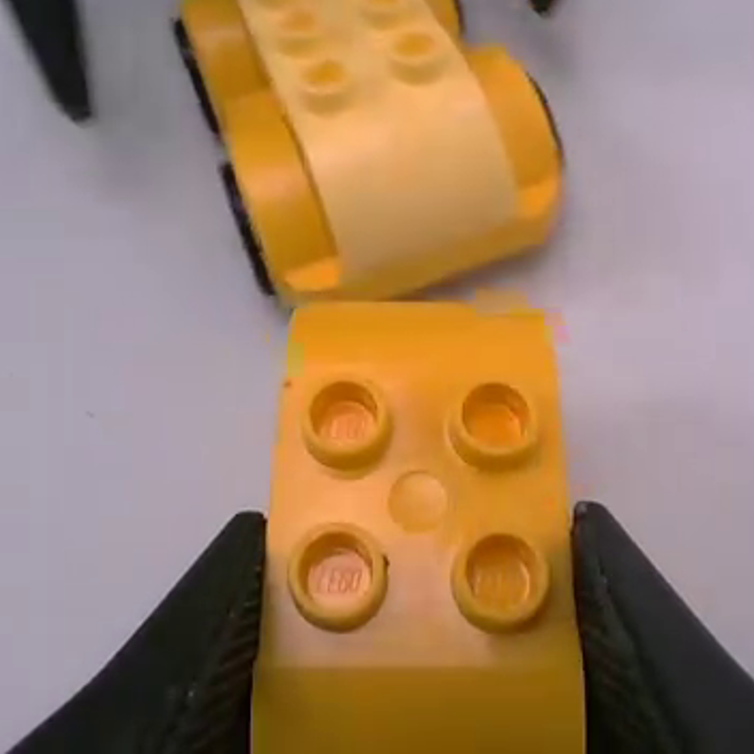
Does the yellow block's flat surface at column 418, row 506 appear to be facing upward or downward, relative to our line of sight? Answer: up
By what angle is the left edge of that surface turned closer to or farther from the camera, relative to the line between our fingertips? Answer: 0°
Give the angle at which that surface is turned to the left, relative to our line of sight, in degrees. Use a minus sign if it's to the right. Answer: 0
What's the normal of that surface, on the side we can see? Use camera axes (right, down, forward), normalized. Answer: (-0.04, -0.43, -0.90)
